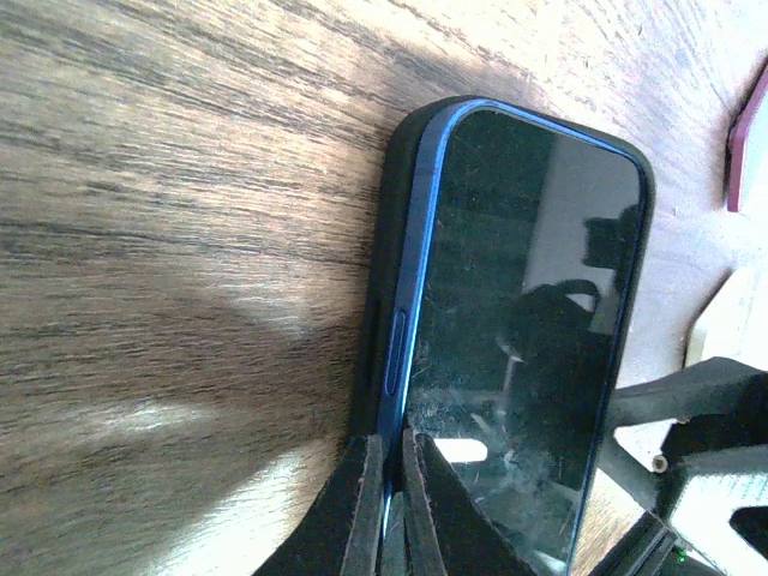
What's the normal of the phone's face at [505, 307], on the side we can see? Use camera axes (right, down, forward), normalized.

x=0.52, y=0.20, z=-0.83

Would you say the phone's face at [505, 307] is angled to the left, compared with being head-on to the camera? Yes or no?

no

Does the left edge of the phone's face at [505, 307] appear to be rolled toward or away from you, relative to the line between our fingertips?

toward

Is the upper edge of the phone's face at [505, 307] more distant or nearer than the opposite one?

nearer

